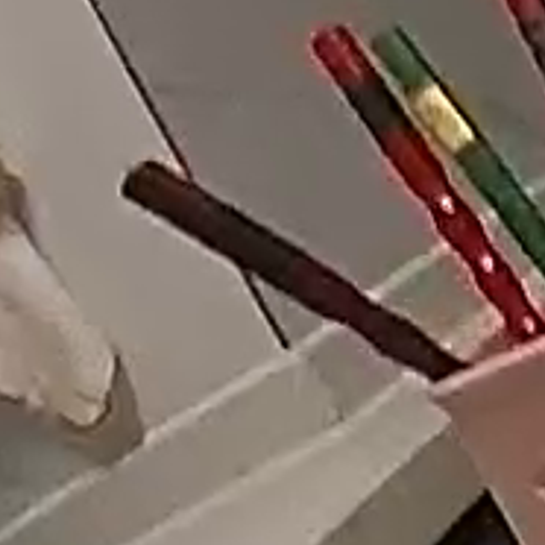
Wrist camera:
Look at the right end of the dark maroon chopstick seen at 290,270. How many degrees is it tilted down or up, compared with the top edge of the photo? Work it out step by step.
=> Ends: right 452,374; left 126,172
Result: 32 deg down
